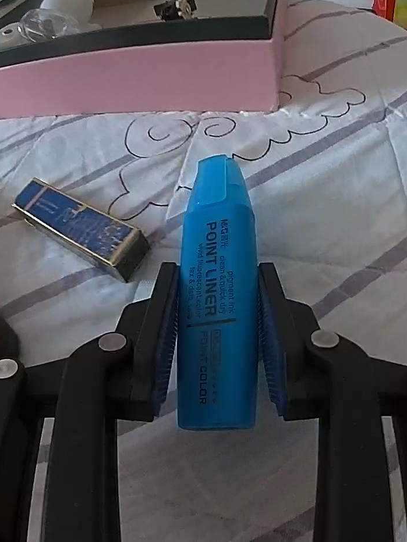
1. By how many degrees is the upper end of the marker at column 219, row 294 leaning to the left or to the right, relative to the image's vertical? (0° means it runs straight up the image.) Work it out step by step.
Ends: upper column 221, row 154; lower column 217, row 431
Result: right by 1°
